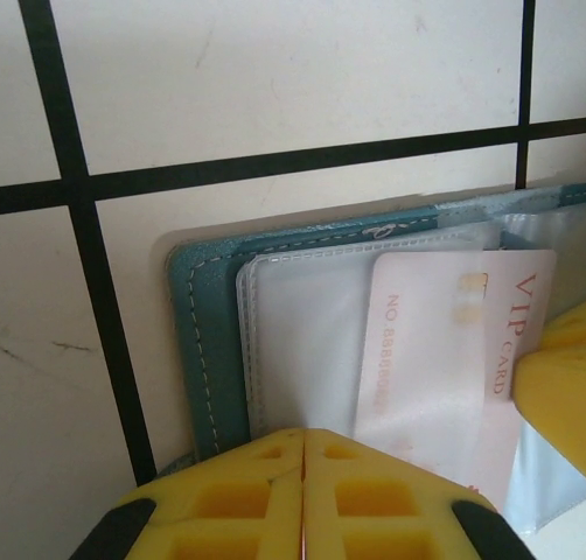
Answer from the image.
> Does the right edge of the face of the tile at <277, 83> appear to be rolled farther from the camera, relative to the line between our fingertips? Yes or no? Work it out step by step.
Normal (right, down, forward): x=0.44, y=0.23, z=-0.87
Line between the fingertips: x=1.00, y=0.00, z=-0.01
Result: Yes
